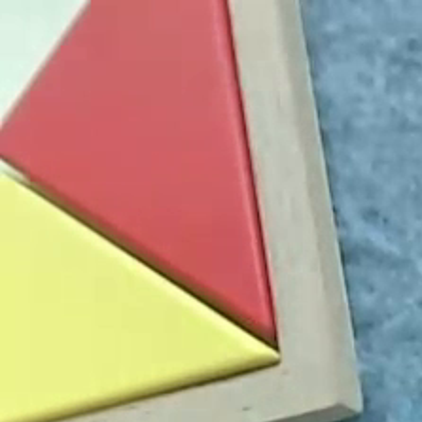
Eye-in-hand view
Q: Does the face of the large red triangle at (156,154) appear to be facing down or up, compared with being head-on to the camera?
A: Up
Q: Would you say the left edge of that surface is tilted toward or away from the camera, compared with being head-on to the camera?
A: Away from the camera
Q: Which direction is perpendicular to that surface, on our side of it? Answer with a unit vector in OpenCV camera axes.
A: (-0.51, -0.38, -0.77)
